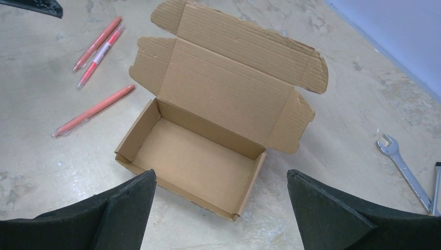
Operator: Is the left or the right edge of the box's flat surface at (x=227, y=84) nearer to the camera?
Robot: the right edge
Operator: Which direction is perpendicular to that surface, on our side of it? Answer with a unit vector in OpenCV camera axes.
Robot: (-0.27, 0.19, -0.94)
